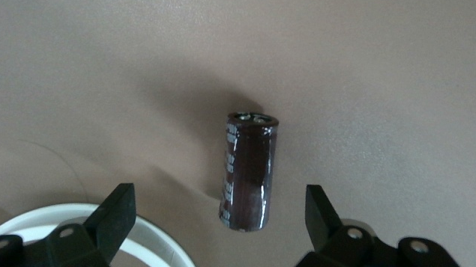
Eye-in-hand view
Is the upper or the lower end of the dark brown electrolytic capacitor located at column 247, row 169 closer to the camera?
Upper.
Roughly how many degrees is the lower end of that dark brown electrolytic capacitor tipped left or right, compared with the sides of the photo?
4 degrees left.
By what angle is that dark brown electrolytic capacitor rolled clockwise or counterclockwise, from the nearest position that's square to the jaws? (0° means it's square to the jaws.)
5 degrees clockwise.
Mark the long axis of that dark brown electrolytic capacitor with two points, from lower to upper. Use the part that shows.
column 243, row 231 and column 252, row 112
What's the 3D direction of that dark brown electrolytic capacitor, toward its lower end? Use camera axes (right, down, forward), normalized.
x=-0.06, y=0.94, z=0.32
